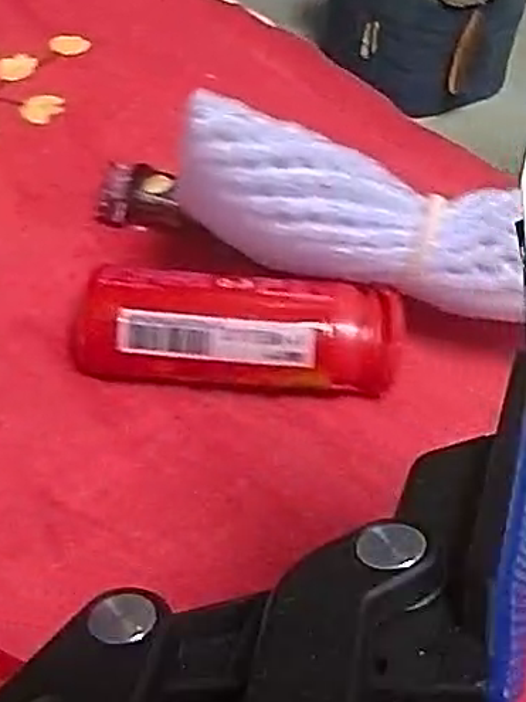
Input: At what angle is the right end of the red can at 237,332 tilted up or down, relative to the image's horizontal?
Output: 6 degrees down.
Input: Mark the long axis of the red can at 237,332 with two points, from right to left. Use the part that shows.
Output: 402,346 and 74,314
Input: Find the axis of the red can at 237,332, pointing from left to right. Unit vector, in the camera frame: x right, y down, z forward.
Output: [1.00, 0.07, 0.01]
